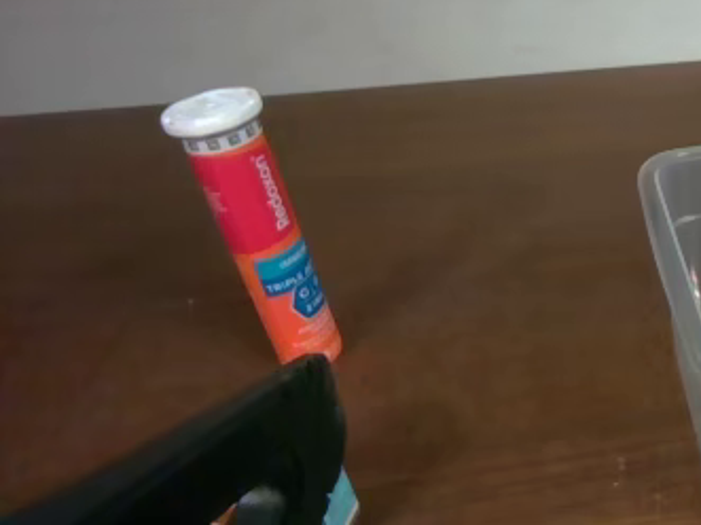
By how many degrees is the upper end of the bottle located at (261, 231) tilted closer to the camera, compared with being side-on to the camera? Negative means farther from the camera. 35
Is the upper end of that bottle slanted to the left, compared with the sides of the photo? yes
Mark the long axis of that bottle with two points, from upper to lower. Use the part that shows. (205, 92) and (316, 366)
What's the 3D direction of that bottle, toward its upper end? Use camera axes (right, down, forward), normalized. (-0.24, -0.75, -0.62)
